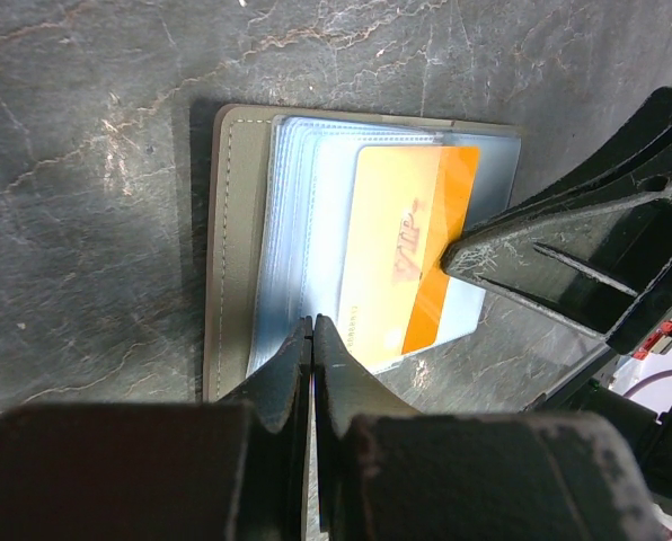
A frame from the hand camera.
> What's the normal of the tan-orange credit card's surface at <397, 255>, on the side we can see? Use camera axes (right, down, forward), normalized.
[0.59, 0.37, -0.72]
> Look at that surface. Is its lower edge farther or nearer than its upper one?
farther
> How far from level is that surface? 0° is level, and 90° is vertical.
5 degrees
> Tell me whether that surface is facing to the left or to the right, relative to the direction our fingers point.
right
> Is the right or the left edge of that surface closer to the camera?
left
